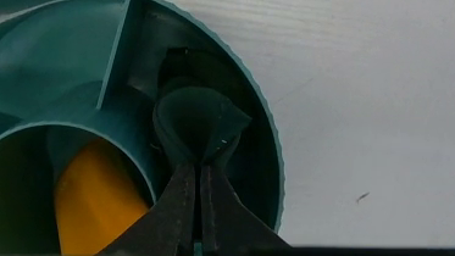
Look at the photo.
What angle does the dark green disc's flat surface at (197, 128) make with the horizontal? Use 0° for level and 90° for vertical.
56 degrees
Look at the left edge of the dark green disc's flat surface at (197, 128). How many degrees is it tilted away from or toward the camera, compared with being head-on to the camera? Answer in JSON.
{"direction": "toward", "degrees": 7}
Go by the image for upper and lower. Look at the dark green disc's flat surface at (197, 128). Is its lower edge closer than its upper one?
Yep
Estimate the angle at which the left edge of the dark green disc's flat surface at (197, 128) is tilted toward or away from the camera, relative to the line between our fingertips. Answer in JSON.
{"direction": "toward", "degrees": 6}
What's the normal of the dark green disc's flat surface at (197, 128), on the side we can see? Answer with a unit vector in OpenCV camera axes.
[0.14, -0.68, -0.72]
